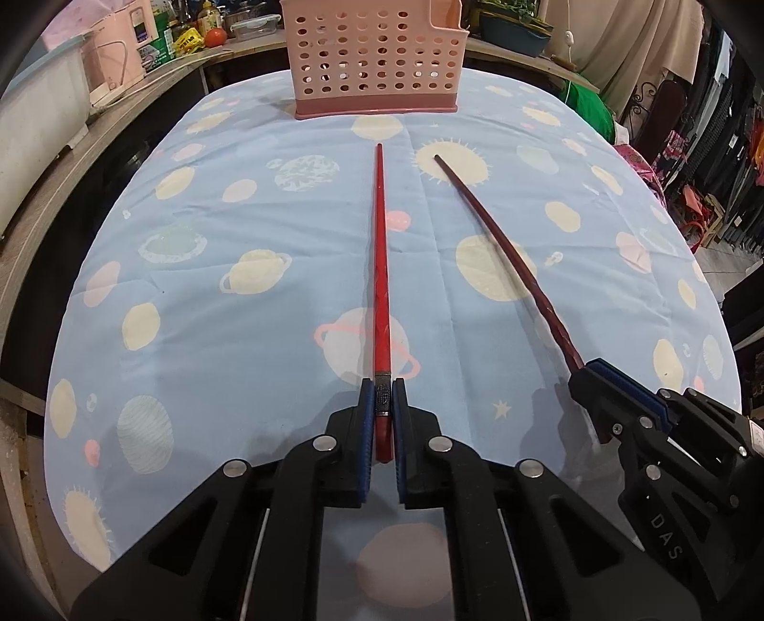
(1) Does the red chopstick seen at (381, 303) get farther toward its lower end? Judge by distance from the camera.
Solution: Nope.
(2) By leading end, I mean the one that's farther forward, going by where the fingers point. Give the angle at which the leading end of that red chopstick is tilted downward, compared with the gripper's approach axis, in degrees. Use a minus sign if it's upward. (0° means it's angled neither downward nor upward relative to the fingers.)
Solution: -45
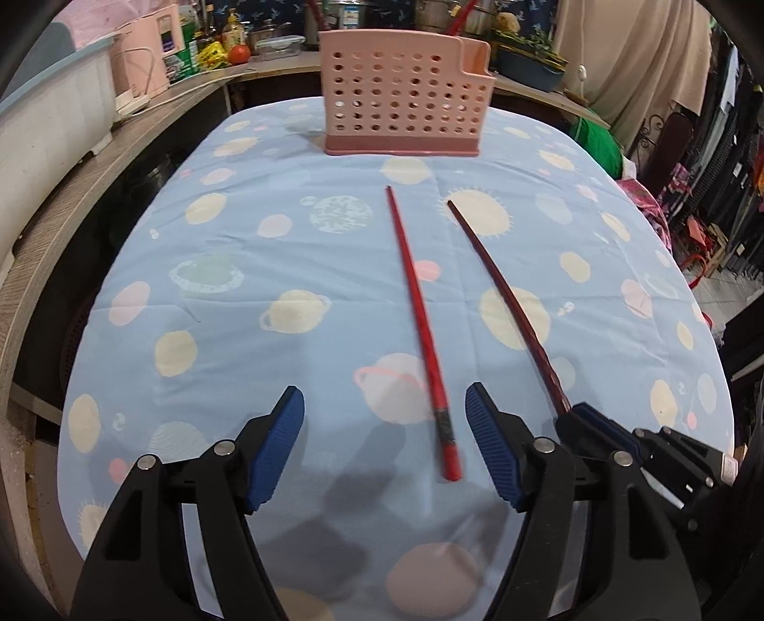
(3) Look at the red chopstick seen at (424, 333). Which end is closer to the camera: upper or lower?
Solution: The lower end.
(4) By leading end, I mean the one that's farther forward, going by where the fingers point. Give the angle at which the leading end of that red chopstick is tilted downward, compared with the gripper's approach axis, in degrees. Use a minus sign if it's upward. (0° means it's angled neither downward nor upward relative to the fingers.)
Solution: -41
